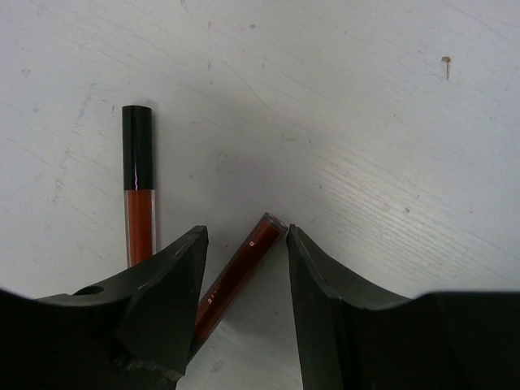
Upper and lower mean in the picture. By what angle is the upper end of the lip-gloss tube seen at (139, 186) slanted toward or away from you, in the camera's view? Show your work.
Ends: upper (136, 105); lower (141, 264)
Axis, lower to upper (right, down, forward): x=0.00, y=-1.00, z=-0.08
Result: toward me by 3 deg

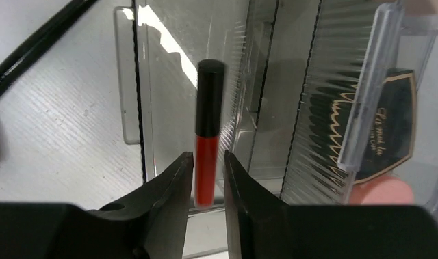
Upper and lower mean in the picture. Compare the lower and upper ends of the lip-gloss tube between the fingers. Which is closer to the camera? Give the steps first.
Ends: upper (212, 59); lower (203, 207)
Axis, lower to upper (right, down, forward): x=0.07, y=-0.81, z=-0.59
Result: the upper end

